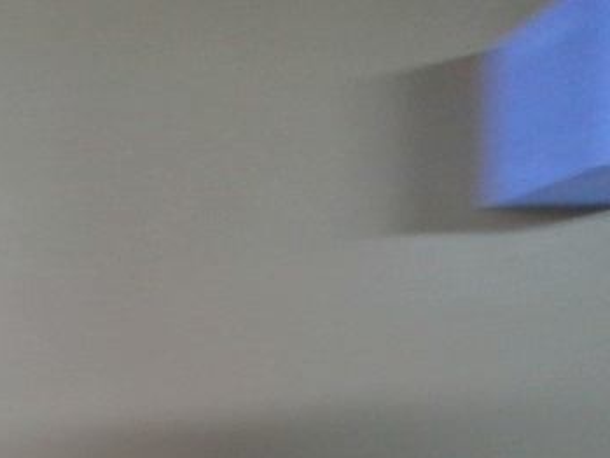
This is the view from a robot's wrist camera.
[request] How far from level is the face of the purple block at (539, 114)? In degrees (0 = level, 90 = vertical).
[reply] 85°
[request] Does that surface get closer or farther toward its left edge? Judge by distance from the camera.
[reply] Farther
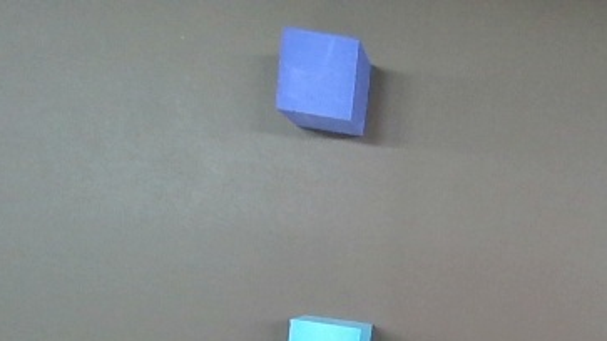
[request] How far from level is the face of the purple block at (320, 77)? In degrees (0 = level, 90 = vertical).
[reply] 3°
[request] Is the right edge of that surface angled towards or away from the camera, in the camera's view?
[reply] Towards
